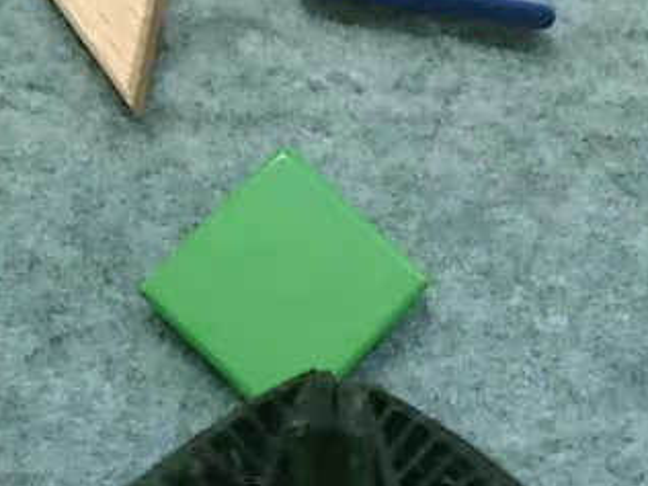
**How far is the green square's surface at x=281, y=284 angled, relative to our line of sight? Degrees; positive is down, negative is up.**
-7

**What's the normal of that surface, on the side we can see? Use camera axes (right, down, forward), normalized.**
x=-0.04, y=-0.16, z=-0.99

